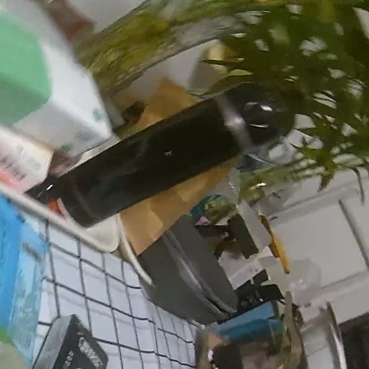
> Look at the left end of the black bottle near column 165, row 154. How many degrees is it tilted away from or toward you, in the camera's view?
7° away
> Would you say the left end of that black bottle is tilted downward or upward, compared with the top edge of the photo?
Down
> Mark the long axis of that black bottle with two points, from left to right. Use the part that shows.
column 45, row 220 and column 284, row 97
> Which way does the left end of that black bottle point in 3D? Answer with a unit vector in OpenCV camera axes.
(-0.89, 0.45, 0.09)
